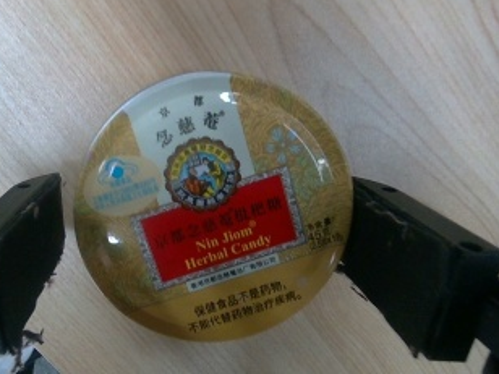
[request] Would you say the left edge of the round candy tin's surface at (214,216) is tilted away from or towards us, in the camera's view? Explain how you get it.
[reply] Normal (right, down, forward): [0.25, 0.22, -0.94]
Result: towards us
